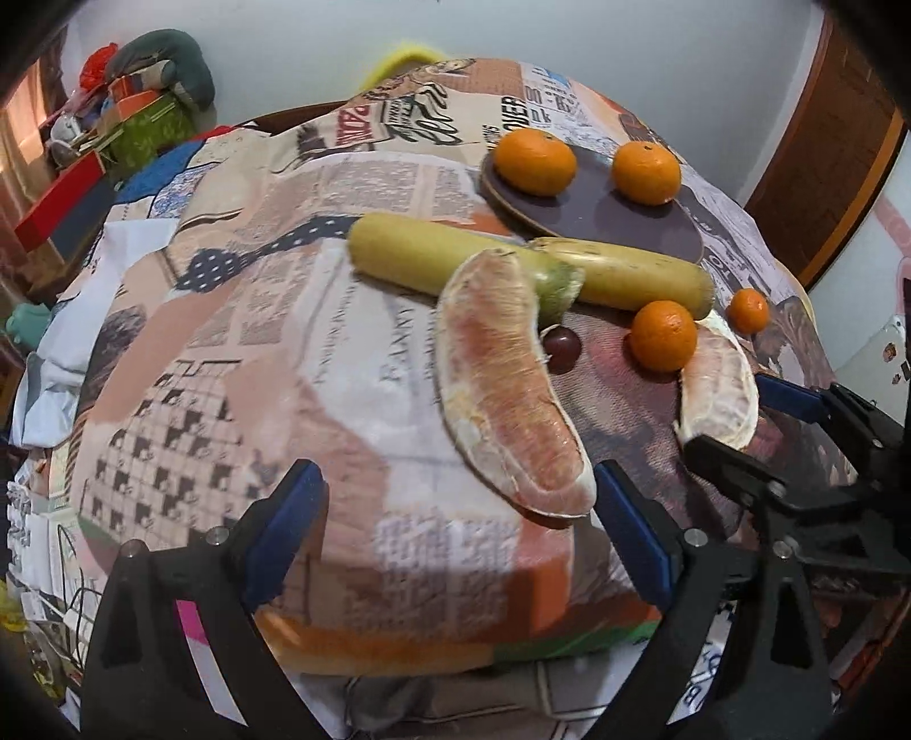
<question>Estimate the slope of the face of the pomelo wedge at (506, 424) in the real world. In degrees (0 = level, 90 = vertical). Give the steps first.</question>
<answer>Normal (right, down, forward): (-0.46, -0.15, -0.87)
Up: (0.06, -0.49, -0.87)
Result: 37 degrees</answer>
